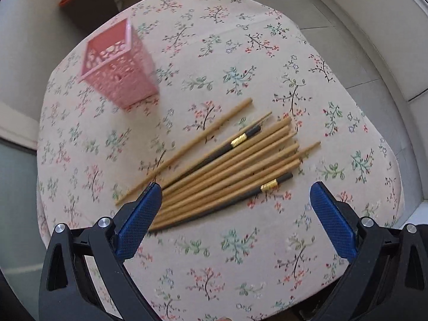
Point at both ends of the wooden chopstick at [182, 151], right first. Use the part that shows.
[251, 98] and [116, 205]

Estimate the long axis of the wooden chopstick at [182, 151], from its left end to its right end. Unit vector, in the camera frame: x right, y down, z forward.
(0.79, -0.62, -0.04)

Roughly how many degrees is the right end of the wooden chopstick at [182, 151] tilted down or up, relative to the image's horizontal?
Up by 38°.

